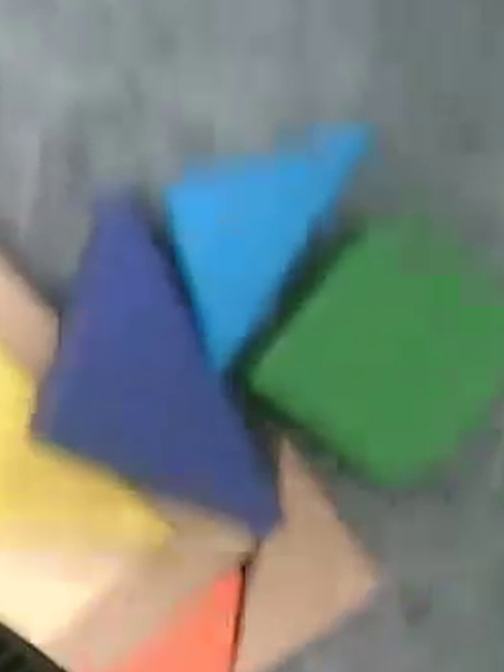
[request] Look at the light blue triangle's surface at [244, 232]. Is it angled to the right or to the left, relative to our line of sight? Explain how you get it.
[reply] Normal (right, down, forward): (0.24, -0.02, -0.97)
Result: To the right.
